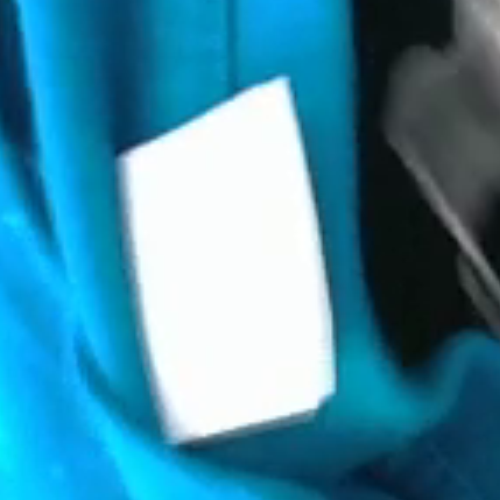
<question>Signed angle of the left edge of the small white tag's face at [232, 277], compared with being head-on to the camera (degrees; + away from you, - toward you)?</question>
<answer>34</answer>
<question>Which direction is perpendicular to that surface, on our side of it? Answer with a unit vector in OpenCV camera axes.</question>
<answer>(-0.54, 0.07, -0.84)</answer>
